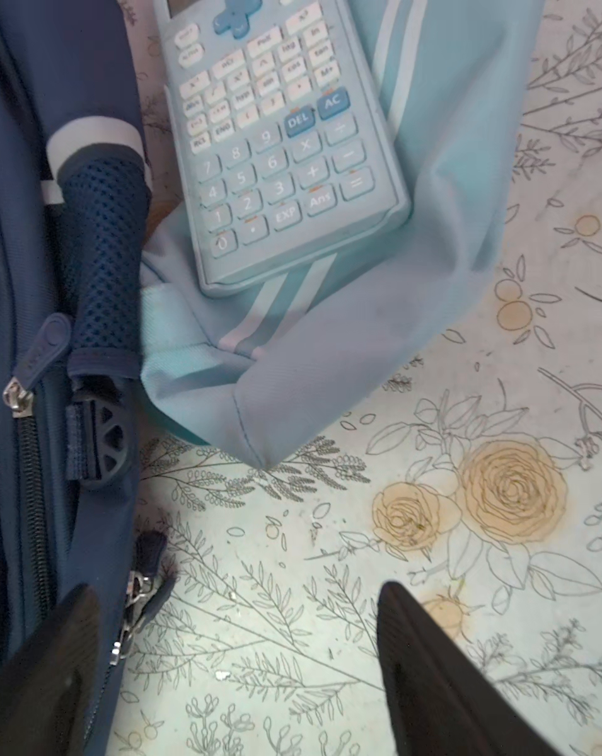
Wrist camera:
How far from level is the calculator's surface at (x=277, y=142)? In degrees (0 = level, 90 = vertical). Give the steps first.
Normal (right, down, forward): (-0.23, -0.11, -0.97)
Up: (-0.08, -0.05, -1.00)
Result: 10°
